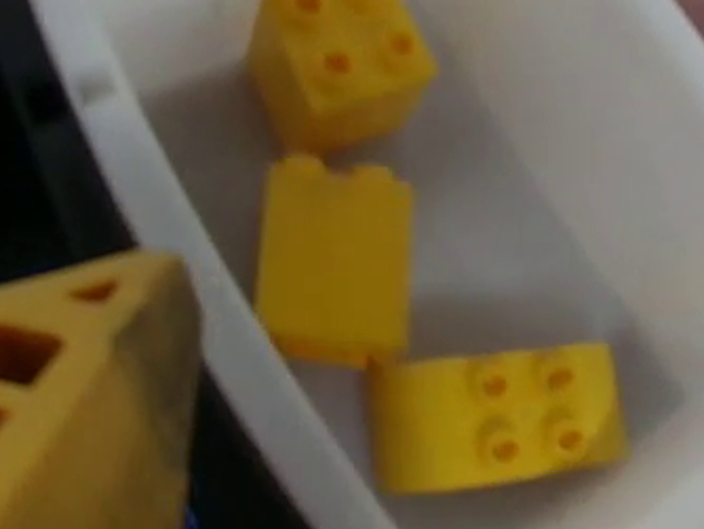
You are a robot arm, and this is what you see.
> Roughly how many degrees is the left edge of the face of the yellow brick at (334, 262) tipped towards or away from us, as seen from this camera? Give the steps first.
Normal (right, down, forward): (0.20, -0.21, -0.96)
Result: Towards us by 11 degrees
